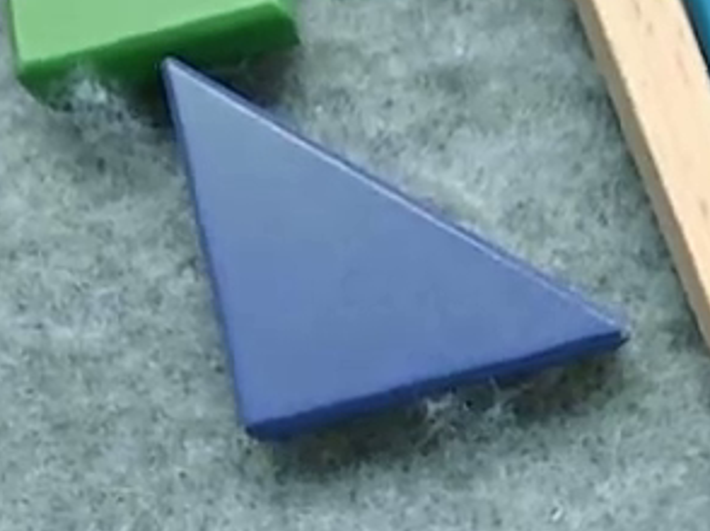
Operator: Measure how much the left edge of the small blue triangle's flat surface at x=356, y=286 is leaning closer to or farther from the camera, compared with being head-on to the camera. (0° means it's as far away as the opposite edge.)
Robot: Farther by 9 deg
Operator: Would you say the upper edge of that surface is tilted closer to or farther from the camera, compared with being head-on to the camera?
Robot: Farther
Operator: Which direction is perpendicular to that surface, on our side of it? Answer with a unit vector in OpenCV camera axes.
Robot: [-0.16, -0.28, -0.95]
